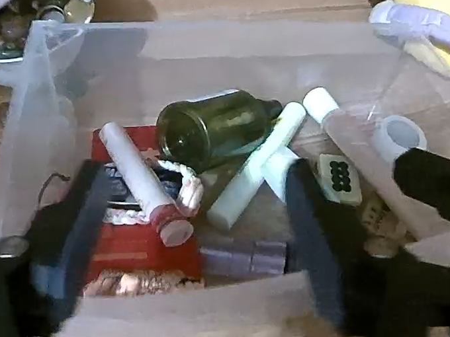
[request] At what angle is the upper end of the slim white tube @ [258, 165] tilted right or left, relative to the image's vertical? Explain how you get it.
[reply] Ends: upper [300, 103]; lower [213, 225]
Result: Right by 35 degrees
